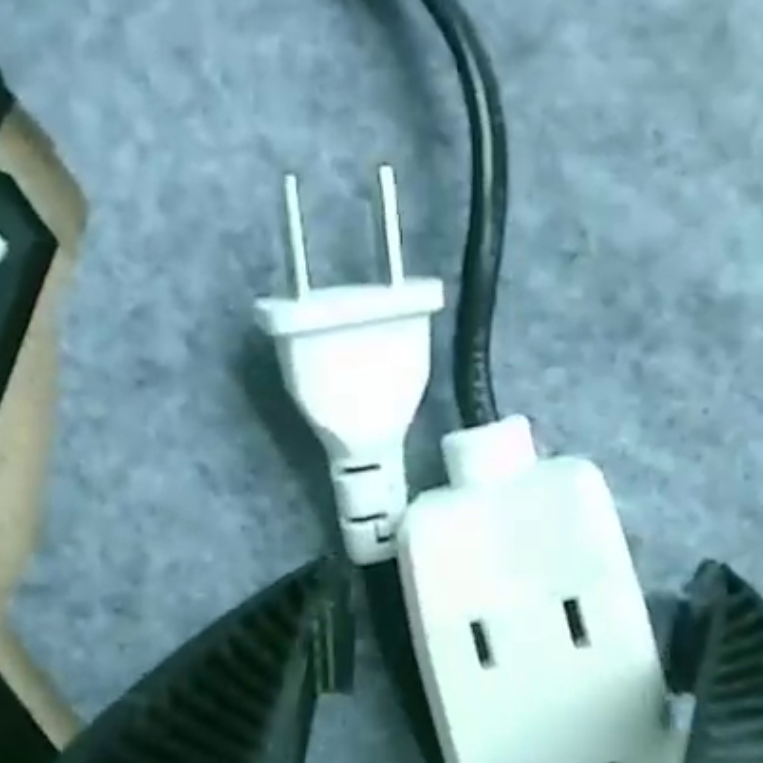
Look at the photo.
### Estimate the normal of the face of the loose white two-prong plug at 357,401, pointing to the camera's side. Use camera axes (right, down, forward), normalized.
(0.15, 0.19, -0.97)

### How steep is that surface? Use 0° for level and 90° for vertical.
20 degrees

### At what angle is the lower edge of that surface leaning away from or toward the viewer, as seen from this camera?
away from the viewer by 12 degrees

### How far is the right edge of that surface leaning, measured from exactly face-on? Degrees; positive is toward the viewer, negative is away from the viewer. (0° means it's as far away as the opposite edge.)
-7

